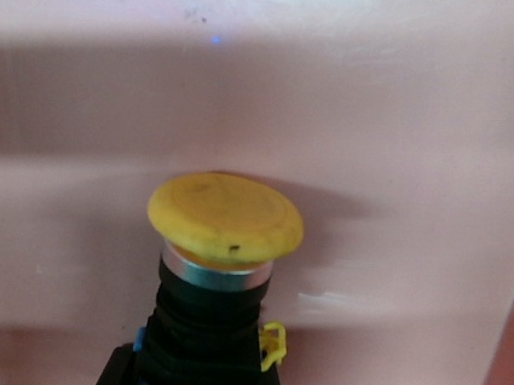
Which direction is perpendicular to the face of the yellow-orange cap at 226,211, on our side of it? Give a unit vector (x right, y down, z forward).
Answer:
[0.14, -0.74, -0.66]
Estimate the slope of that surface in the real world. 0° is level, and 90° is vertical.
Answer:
68 degrees
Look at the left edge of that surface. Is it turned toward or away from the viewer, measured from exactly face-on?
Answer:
toward
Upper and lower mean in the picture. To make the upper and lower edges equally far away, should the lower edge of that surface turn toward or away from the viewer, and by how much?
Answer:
turn it away from the viewer by 46 degrees
